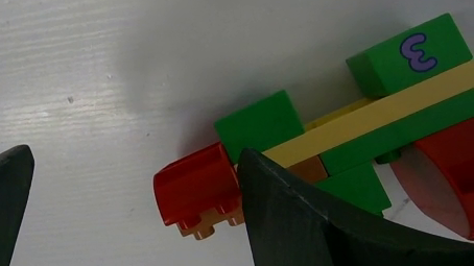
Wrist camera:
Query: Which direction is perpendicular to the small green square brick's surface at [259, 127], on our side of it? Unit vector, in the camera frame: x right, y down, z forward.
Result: x=-0.05, y=-0.06, z=-1.00
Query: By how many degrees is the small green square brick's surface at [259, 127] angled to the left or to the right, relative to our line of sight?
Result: 0 degrees
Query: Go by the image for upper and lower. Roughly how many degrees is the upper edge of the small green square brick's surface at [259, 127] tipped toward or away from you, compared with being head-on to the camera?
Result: away by 4 degrees
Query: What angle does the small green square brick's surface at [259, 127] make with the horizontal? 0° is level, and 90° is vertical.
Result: 25 degrees
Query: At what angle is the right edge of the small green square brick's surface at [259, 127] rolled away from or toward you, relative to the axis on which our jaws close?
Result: toward by 14 degrees
